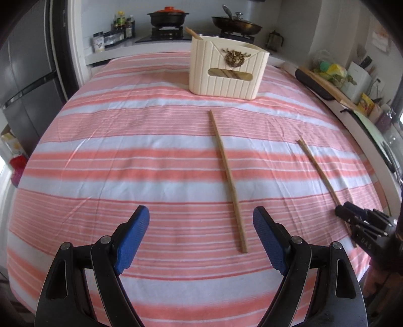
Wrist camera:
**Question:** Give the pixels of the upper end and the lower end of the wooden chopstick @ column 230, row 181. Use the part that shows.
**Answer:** column 210, row 110 and column 246, row 253

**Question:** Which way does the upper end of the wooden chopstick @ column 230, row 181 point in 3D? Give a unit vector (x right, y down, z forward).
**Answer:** [-0.12, -0.79, 0.59]

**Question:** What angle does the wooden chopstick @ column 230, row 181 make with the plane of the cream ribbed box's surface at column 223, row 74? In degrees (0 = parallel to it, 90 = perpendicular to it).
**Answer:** 87°

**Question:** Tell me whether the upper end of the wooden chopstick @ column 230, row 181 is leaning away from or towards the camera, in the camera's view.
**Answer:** away

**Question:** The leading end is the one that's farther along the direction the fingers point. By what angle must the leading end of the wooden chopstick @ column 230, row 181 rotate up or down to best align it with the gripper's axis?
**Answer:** turn it down by 39°

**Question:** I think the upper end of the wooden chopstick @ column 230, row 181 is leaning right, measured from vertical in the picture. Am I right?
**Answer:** no

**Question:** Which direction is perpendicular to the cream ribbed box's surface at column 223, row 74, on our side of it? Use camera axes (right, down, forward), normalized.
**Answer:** [0.06, 0.79, -0.61]

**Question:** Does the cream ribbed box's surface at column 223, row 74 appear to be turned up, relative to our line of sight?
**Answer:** no

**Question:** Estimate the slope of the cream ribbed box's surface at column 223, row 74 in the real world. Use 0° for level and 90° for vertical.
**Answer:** 89°

